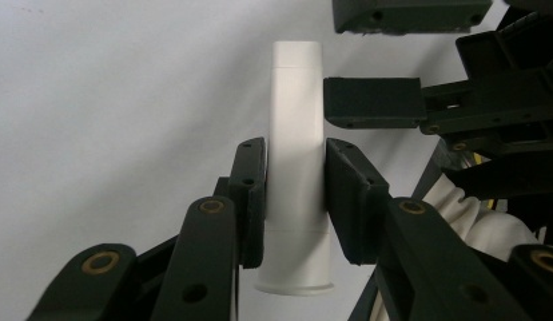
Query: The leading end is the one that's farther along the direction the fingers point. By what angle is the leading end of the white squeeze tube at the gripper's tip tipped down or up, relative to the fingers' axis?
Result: 63° up
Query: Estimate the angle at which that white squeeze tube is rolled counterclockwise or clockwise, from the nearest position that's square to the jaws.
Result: 0°
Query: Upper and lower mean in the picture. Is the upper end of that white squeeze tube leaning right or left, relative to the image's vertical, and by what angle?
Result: 0°
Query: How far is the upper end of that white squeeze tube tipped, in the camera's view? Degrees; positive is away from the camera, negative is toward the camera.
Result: 9
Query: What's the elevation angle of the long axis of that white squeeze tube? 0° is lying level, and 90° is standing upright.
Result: 0°
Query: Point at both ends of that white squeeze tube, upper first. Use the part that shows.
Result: (296, 41) and (297, 294)
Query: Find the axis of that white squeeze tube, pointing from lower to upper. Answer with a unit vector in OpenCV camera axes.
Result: [0.01, -0.99, 0.15]
